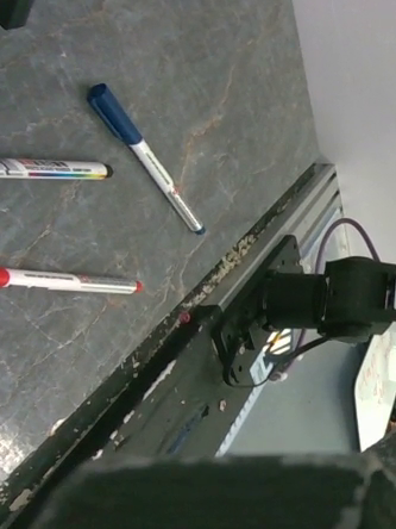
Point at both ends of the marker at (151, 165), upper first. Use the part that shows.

(93, 85) and (200, 234)

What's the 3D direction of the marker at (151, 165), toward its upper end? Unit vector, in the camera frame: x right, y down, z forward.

[-0.39, -0.58, -0.72]

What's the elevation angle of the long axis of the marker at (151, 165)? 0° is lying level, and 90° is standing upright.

2 deg

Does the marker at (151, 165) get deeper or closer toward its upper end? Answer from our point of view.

Closer

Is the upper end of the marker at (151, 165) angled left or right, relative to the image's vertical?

Left

